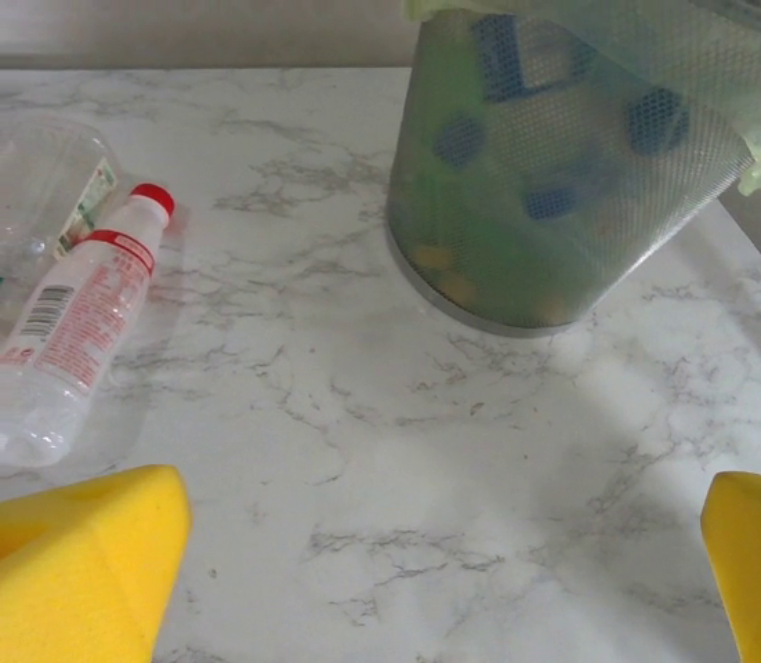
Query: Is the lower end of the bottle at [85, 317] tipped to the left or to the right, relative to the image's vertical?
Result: Left.
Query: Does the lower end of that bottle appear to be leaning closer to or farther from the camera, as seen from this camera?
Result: Closer.
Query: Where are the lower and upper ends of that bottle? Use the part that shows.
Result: [9, 466] and [154, 184]
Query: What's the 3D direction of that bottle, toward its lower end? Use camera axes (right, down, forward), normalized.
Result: x=-0.04, y=0.77, z=-0.63
